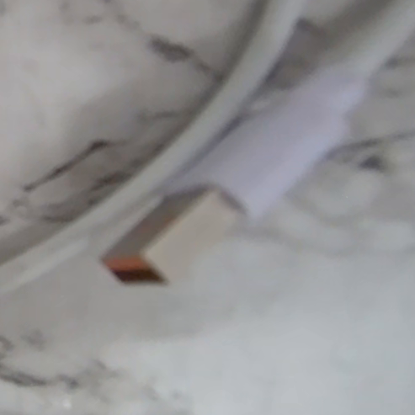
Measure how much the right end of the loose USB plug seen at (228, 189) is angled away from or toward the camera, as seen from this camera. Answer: 17 deg away
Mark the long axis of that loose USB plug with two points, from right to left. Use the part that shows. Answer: (352, 73) and (125, 285)
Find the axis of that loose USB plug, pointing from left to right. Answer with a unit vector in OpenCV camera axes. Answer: [0.65, -0.72, 0.25]
